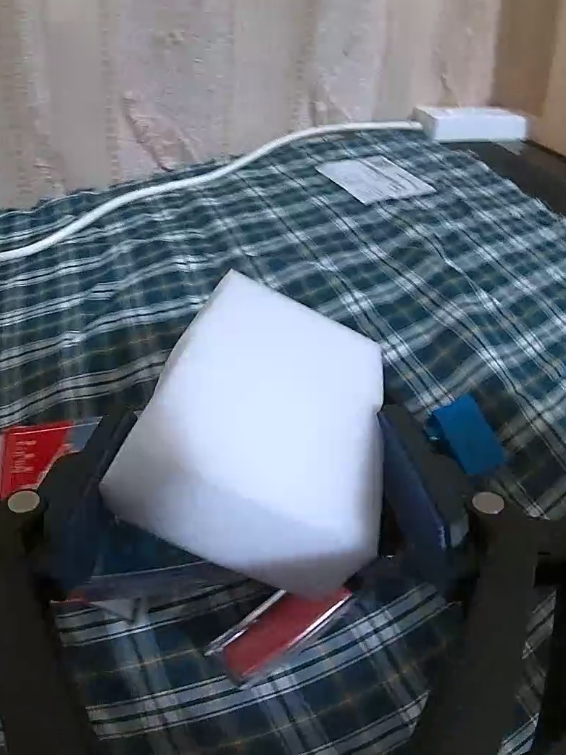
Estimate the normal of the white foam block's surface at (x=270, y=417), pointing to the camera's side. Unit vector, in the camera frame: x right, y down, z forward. [0.36, -0.67, -0.65]
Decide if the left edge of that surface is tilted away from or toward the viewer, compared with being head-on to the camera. toward
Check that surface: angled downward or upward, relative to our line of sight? up
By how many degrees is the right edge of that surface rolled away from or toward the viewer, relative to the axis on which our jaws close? away by 18 degrees
